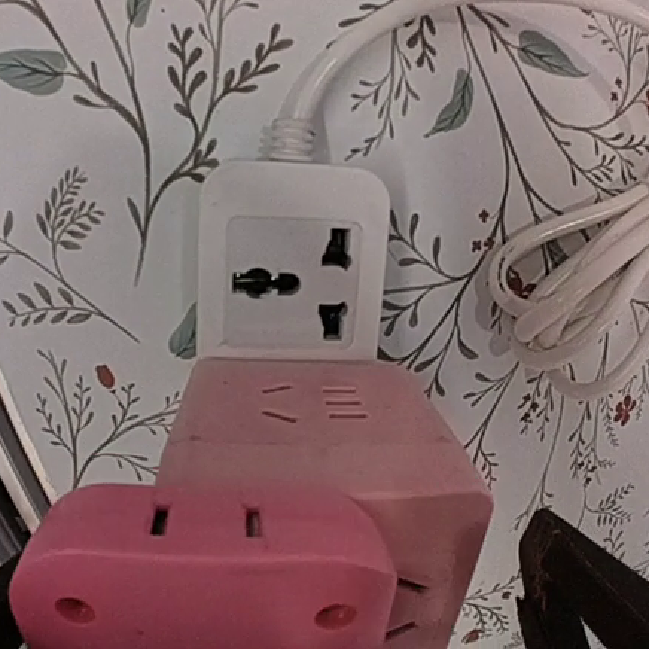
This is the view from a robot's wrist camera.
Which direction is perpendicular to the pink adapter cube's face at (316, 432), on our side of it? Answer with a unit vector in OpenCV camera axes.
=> (0.06, -0.95, -0.29)
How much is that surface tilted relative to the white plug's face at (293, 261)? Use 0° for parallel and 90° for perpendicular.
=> 89 degrees
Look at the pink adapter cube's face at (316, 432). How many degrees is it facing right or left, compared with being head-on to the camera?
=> 7 degrees right
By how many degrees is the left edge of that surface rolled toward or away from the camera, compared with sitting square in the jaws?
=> 4 degrees toward
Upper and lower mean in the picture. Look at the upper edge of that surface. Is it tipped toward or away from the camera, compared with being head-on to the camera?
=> away
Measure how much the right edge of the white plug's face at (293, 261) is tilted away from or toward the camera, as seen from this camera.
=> 7 degrees away
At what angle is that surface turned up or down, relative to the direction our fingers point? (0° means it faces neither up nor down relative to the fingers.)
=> 12 degrees up
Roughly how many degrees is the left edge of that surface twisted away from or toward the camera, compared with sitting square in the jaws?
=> 7 degrees toward
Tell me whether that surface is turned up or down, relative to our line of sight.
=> down
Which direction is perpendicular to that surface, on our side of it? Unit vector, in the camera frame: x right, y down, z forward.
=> (0.17, 0.28, -0.94)
